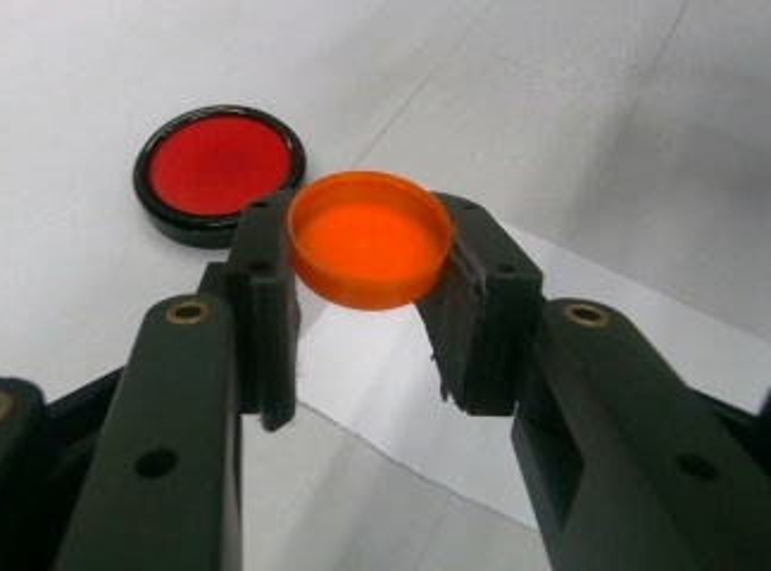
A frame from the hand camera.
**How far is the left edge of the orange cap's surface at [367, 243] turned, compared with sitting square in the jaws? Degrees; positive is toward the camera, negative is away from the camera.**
-1

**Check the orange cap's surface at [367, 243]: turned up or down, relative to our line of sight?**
Up.

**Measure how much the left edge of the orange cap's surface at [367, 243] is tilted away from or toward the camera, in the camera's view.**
4° toward the camera.

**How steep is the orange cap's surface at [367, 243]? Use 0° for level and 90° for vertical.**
3°.

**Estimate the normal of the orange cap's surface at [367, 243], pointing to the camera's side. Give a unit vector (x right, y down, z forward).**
x=0.09, y=-0.57, z=-0.82

